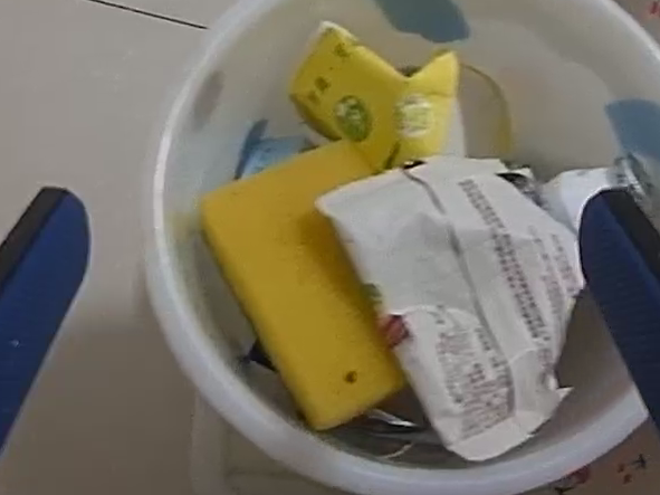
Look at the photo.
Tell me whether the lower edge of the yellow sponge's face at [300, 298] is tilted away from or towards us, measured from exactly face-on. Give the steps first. Normal (right, down, forward): [0.04, -0.28, -0.96]
Result: Towards
